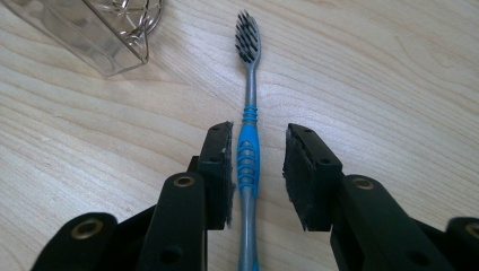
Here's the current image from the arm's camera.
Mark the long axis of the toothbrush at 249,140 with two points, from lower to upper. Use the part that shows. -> 247,270 and 251,11
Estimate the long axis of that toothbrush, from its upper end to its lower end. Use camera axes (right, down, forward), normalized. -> x=-0.03, y=0.97, z=-0.24
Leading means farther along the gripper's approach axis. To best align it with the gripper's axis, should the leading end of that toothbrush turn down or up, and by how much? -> turn it down by 59 degrees
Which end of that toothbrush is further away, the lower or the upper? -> upper
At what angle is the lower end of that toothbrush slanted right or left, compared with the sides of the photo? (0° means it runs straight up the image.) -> left by 1 degree
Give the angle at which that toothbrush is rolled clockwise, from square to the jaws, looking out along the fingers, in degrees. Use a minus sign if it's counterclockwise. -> 2
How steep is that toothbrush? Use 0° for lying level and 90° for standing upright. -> 3 degrees
